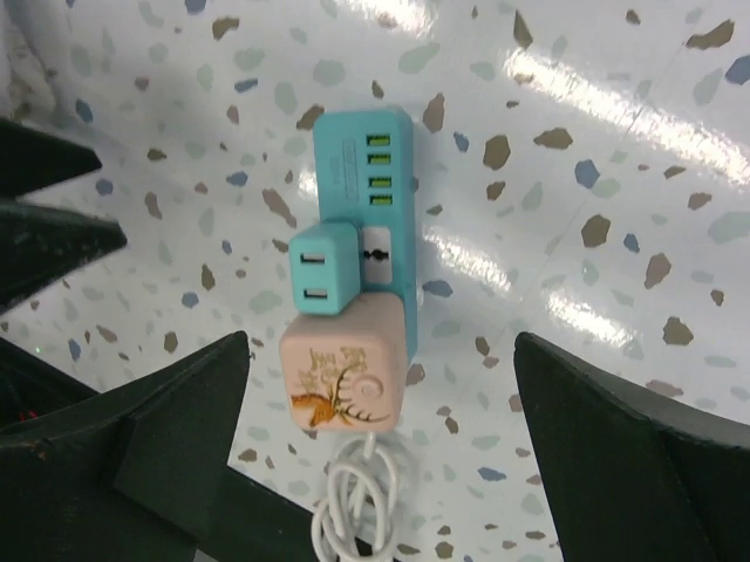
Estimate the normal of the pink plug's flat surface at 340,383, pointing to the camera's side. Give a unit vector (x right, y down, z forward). [-0.17, 0.32, -0.93]
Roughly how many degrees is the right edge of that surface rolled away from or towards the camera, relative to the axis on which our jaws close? Towards by 9 degrees.
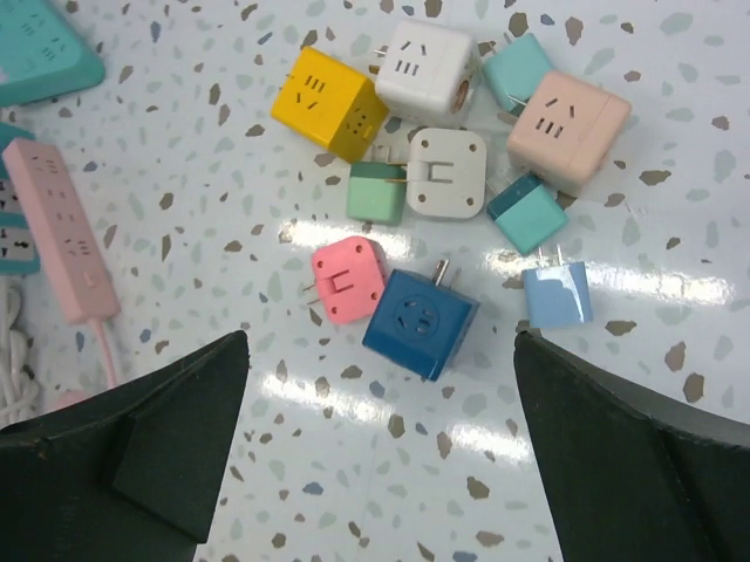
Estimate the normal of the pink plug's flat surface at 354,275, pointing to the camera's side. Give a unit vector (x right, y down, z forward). [-0.33, -0.02, -0.94]
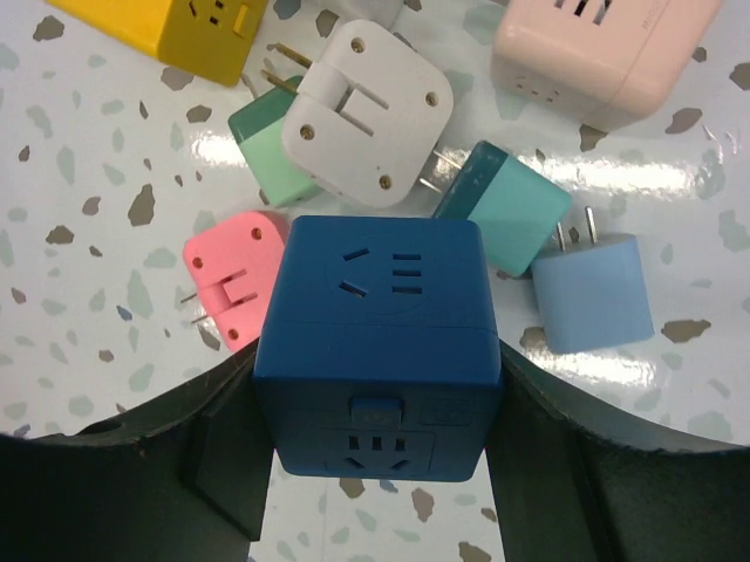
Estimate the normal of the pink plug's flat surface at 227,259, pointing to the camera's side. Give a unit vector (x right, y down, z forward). [-0.22, 0.20, -0.95]
